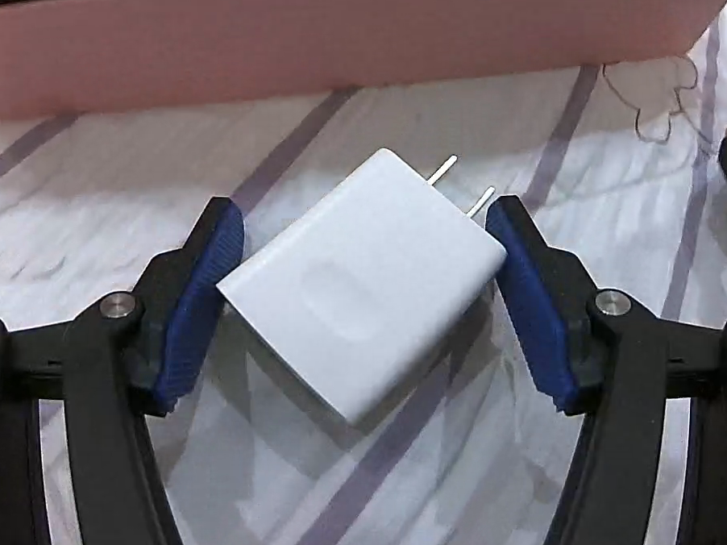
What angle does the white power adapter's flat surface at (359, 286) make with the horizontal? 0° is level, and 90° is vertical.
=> 3°
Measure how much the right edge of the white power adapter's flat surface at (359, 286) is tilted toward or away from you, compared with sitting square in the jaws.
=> 5° away from me
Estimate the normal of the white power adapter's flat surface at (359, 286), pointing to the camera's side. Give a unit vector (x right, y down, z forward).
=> (0.12, -0.24, -0.97)
